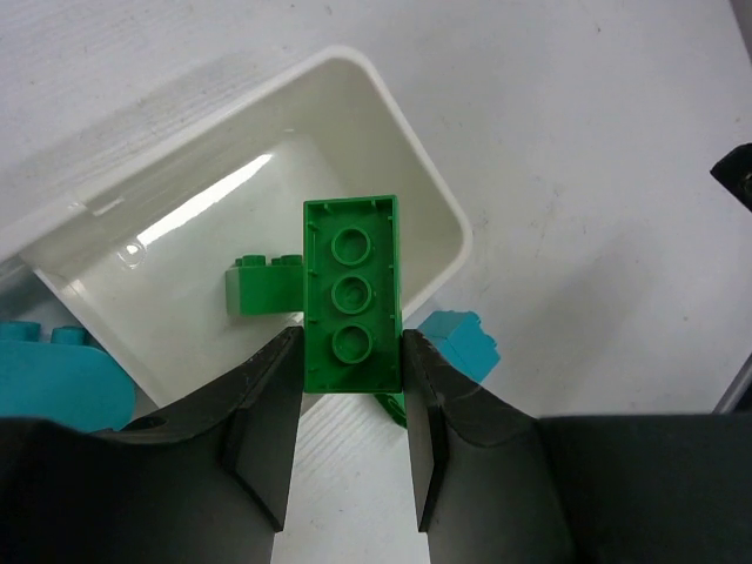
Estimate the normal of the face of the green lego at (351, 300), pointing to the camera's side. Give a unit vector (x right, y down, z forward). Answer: x=-0.13, y=-0.15, z=-0.98
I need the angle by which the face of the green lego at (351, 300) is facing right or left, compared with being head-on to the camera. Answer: 11 deg left
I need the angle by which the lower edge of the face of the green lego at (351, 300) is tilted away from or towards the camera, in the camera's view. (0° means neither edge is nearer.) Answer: 6 deg towards the camera
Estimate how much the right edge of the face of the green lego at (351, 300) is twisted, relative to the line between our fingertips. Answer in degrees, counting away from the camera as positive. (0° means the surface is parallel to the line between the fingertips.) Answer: -7
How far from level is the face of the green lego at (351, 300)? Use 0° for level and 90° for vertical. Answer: 34 deg
